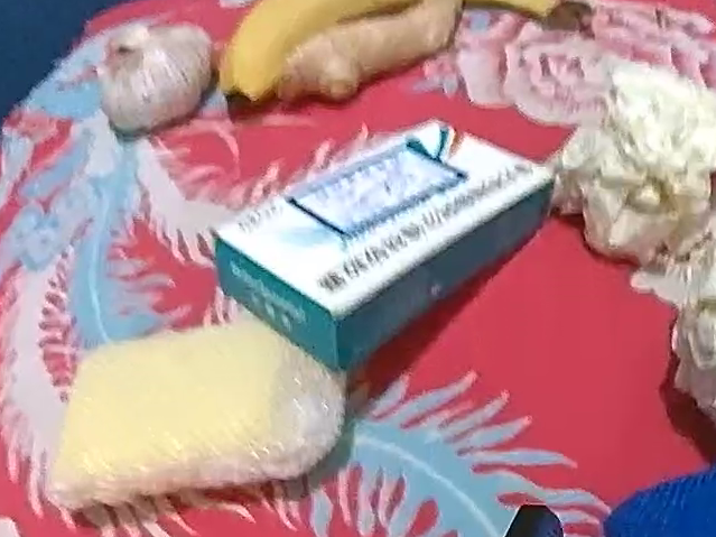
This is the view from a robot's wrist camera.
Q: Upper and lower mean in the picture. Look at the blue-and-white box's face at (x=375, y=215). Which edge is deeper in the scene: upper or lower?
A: upper
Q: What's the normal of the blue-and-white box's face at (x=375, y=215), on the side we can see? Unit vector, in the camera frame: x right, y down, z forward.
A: x=-0.04, y=-0.81, z=-0.59
